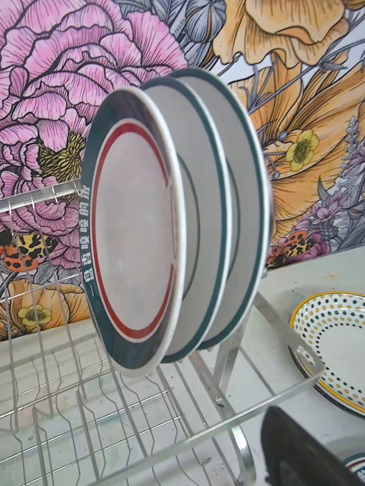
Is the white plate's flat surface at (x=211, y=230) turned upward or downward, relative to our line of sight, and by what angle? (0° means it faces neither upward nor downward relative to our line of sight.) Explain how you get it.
Normal (right, down, forward): x=-0.74, y=0.03, z=-0.67
Result: Downward by 1 deg.
